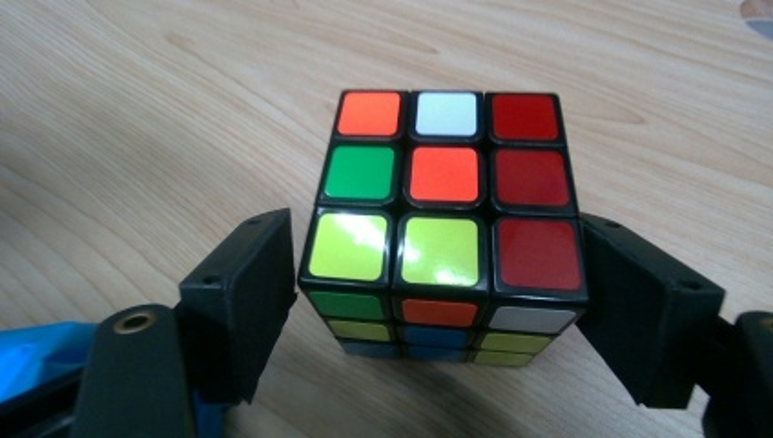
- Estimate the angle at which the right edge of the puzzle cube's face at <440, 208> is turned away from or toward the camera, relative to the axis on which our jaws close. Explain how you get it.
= Normal (right, down, forward): (-0.06, -0.48, -0.88)
Line between the fingertips: (1.00, 0.01, 0.01)
Result: 4° toward
